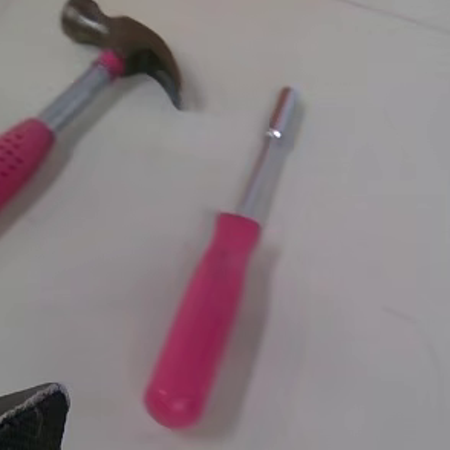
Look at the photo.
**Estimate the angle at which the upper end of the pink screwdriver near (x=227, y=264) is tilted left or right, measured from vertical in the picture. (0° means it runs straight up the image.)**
Right by 22 deg

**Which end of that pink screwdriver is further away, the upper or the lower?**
The upper end

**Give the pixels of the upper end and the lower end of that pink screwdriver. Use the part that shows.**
(x=298, y=91) and (x=161, y=424)

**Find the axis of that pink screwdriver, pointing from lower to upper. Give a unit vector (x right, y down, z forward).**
(0.28, -0.63, 0.72)

